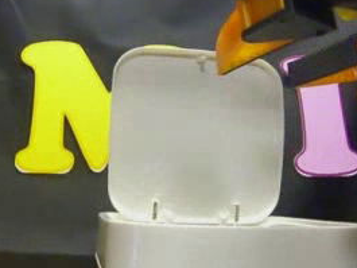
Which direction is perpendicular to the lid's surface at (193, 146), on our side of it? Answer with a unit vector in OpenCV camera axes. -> (0.20, -0.08, -0.98)
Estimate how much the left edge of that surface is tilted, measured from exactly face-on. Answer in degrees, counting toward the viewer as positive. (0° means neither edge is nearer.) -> 13
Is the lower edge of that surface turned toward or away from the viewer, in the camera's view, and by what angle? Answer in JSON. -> {"direction": "toward", "degrees": 3}
